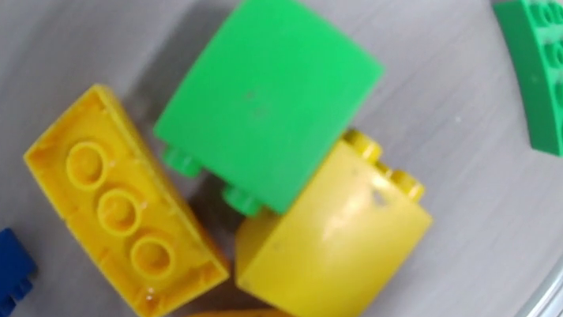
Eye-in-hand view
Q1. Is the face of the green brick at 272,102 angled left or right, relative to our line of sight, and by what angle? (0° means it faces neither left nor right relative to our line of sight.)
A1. Right by 5 degrees.

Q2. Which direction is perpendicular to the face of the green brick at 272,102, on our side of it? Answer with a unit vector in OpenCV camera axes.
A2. x=0.12, y=0.15, z=-0.98

